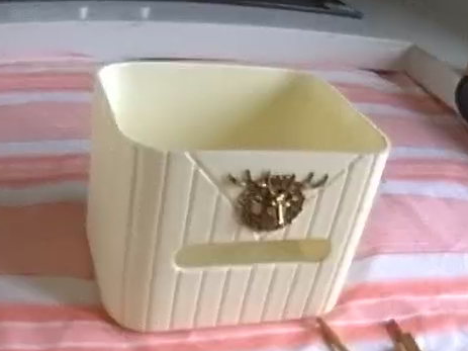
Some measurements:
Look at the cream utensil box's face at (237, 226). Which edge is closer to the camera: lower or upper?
Upper
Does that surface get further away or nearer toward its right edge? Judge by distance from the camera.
Further away
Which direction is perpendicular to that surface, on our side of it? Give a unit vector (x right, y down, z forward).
x=0.30, y=0.51, z=-0.80
